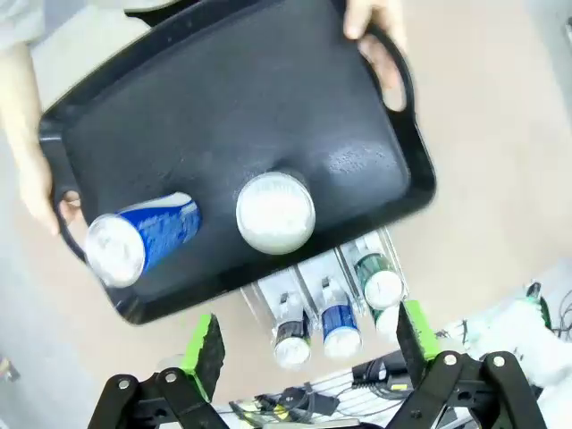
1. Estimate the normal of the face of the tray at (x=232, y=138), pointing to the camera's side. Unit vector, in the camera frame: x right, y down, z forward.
(-0.04, 0.24, -0.97)
